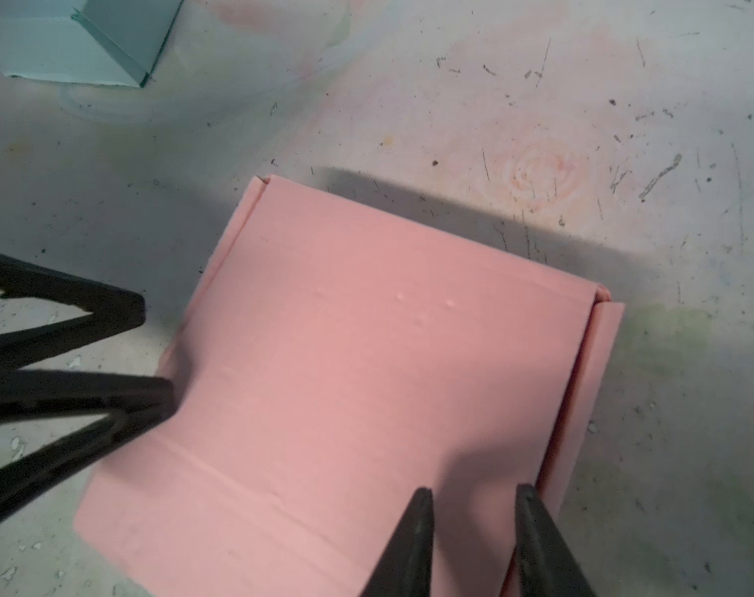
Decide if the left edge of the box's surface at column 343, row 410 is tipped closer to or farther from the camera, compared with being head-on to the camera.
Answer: farther
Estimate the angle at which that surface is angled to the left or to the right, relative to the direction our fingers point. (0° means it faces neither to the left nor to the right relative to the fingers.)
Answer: left by 13°
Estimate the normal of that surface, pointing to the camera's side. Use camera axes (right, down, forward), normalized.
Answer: [-0.40, -0.32, -0.86]
